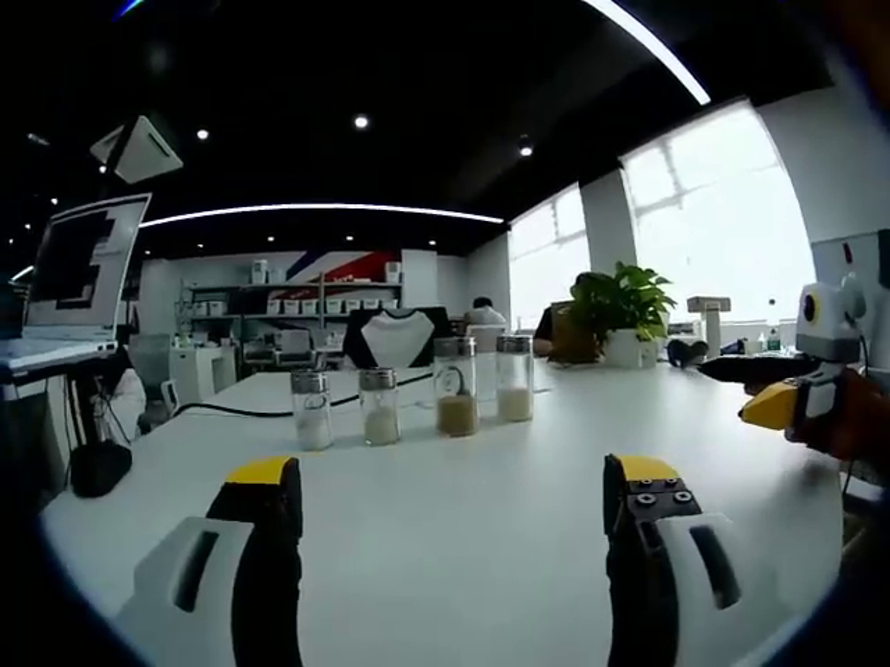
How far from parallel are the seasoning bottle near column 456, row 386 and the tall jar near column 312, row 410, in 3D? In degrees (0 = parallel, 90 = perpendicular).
1°.
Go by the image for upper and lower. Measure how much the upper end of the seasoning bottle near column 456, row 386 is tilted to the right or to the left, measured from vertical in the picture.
3° left.
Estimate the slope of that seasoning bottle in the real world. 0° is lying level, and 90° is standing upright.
87°.
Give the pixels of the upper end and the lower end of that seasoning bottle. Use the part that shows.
column 454, row 338 and column 458, row 435
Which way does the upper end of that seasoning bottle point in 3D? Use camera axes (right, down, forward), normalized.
x=-0.04, y=-1.00, z=0.03
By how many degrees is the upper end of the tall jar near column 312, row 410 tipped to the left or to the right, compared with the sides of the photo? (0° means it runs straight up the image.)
6° left.
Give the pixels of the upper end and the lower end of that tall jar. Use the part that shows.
column 309, row 371 and column 316, row 449
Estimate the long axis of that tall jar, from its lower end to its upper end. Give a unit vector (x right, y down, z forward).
x=-0.04, y=-1.00, z=0.05
